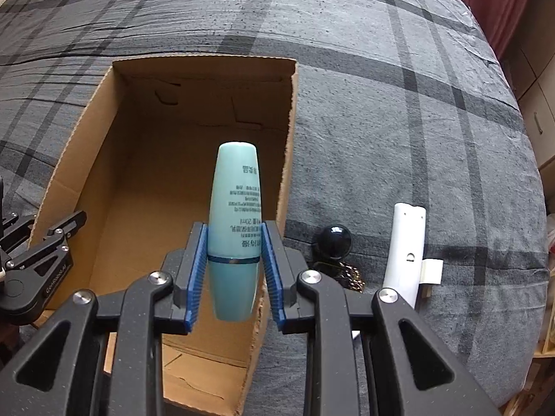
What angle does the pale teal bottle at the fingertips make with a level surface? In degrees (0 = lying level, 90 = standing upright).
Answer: 13°
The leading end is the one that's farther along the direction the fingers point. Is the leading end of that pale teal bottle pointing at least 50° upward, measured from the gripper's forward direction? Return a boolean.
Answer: true
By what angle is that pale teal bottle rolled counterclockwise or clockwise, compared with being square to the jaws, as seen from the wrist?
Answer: CW by 2°
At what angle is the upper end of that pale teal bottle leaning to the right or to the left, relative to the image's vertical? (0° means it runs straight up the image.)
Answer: right by 2°
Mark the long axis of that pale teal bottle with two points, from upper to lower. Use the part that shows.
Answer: (238, 141) and (231, 321)
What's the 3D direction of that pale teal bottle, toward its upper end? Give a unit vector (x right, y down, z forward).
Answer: x=0.01, y=-1.00, z=0.04
